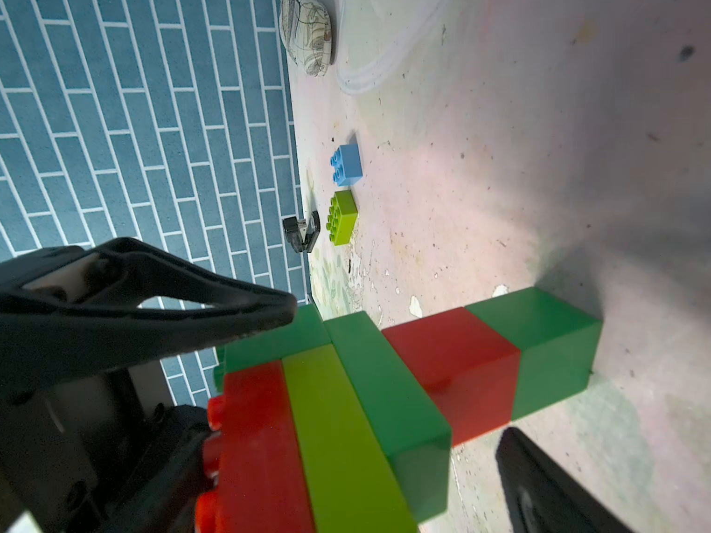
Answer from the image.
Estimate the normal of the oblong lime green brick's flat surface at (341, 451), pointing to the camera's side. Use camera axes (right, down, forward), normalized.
x=-0.05, y=-0.91, z=-0.41
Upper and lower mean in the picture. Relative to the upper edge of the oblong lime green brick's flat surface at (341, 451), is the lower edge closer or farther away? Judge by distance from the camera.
closer
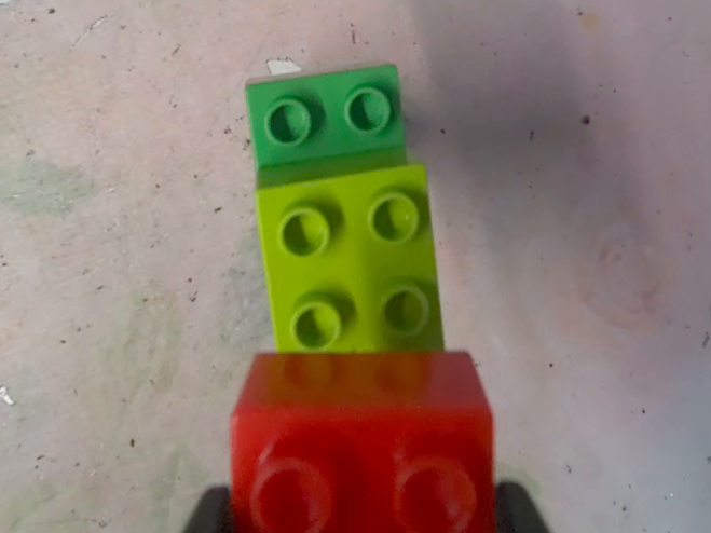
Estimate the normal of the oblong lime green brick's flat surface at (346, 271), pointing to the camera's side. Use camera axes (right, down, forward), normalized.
x=0.04, y=0.22, z=-0.98
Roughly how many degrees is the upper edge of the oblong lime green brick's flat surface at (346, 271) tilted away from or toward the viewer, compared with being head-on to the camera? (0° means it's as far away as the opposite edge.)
13° toward
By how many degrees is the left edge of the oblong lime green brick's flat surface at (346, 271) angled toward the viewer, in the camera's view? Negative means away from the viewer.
2
